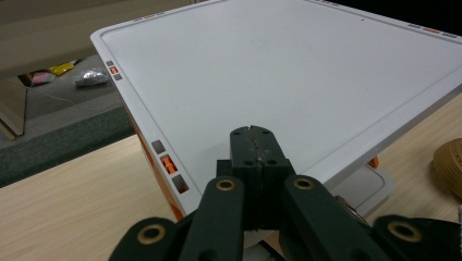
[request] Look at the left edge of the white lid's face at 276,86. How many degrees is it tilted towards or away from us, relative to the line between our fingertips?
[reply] away from us by 3 degrees
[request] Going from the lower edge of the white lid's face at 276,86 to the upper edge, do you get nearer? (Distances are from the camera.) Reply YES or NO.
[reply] NO
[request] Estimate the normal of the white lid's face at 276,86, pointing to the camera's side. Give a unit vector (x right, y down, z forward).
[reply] x=-0.06, y=-0.72, z=-0.69
